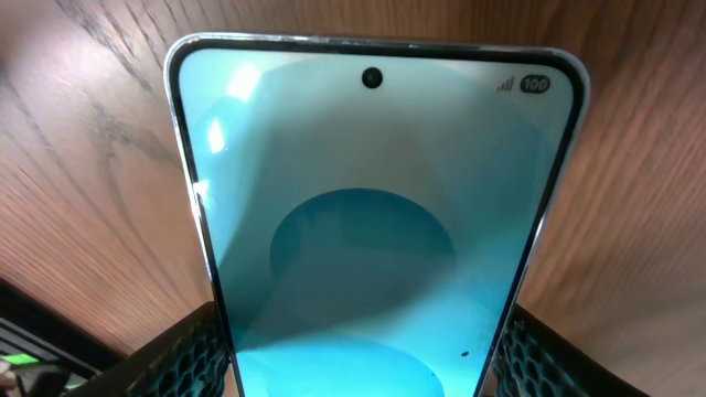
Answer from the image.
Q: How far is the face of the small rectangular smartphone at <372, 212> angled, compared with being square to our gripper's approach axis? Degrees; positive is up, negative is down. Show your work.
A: Normal (right, down, forward): (-0.07, 0.47, -0.88)
Fingers: (0.01, -0.44, 0.90)
Result: -2
